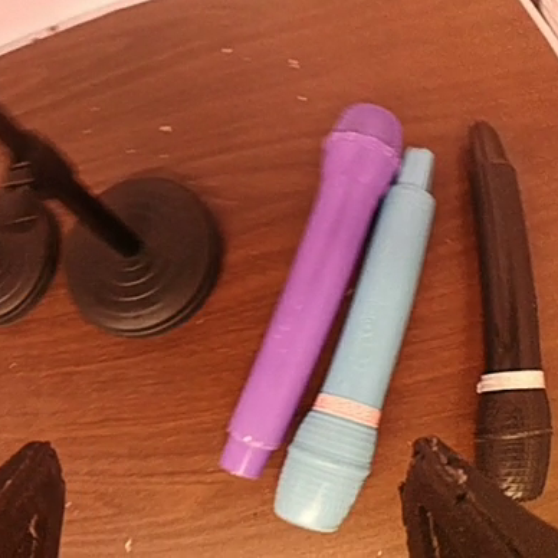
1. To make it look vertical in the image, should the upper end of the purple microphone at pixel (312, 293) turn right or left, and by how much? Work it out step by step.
Ends: upper (378, 106); lower (235, 475)
Result: turn it left by 21°
